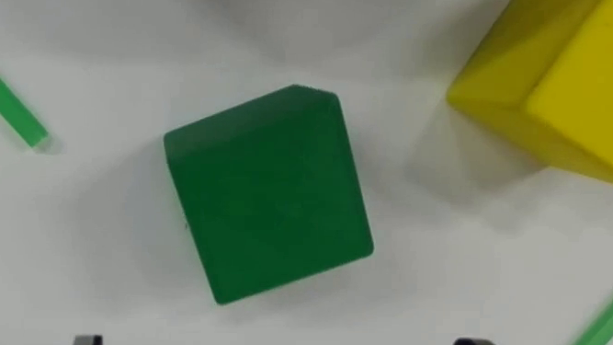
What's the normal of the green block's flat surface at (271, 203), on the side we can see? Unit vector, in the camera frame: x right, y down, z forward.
(0.19, 0.19, -0.96)
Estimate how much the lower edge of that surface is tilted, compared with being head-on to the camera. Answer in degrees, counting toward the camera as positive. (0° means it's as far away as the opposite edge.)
-14
